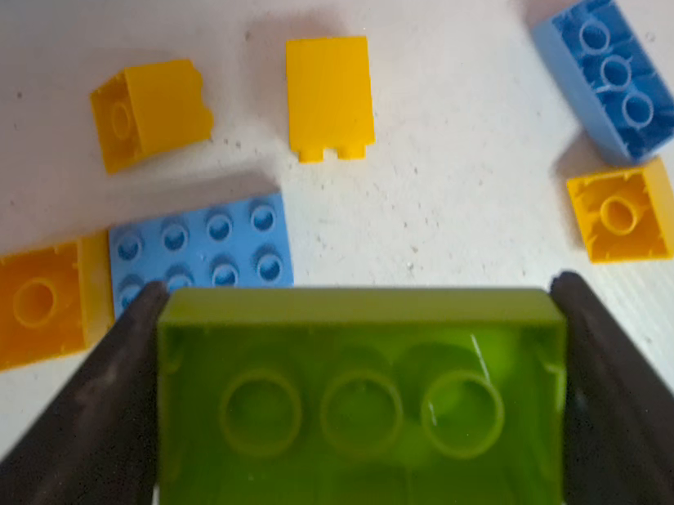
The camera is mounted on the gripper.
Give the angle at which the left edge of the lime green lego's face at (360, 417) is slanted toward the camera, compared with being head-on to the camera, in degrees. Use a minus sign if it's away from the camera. 4
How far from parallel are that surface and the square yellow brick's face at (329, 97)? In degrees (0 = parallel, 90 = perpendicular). 8°
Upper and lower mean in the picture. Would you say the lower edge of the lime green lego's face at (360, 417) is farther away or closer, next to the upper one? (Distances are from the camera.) farther away
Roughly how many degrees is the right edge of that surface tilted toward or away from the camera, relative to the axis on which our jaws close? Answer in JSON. {"direction": "away", "degrees": 1}
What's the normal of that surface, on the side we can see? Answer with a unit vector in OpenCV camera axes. x=0.02, y=0.27, z=-0.96
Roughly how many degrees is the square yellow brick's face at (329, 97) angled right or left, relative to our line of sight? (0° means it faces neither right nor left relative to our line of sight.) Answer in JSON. {"direction": "right", "degrees": 4}
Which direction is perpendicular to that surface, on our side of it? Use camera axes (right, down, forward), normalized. x=0.08, y=0.15, z=-0.99
